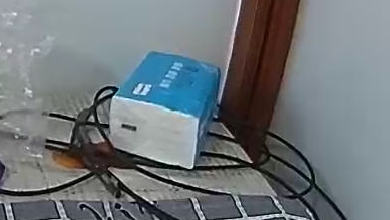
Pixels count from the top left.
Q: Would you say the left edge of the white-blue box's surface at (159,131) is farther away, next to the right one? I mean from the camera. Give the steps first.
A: Normal (right, down, forward): (-0.16, 0.33, -0.93)
Result: yes
